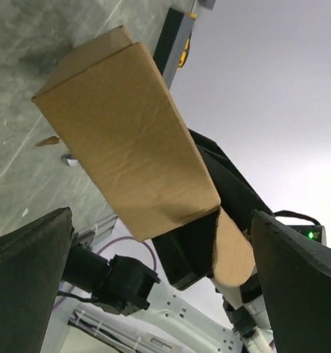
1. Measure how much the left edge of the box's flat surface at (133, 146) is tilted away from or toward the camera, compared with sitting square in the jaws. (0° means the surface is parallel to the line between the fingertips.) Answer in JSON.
{"direction": "toward", "degrees": 7}
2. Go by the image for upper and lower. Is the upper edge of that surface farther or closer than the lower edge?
closer
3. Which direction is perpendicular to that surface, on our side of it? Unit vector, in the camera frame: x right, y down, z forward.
(0.10, 0.45, -0.89)
